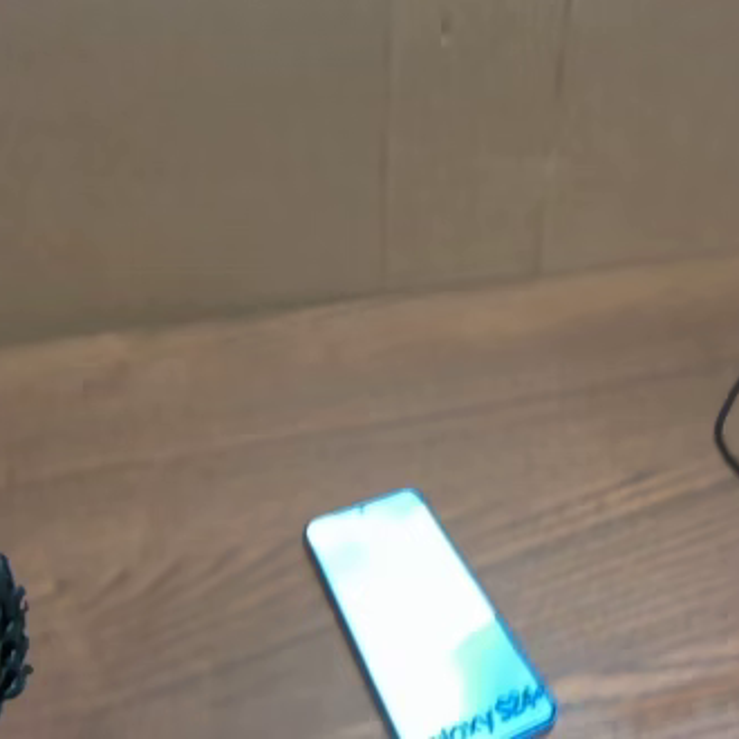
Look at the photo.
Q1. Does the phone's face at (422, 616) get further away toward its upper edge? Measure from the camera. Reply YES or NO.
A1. YES

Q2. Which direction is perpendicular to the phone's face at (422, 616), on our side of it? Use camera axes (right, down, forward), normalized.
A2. (-0.04, -0.79, -0.62)

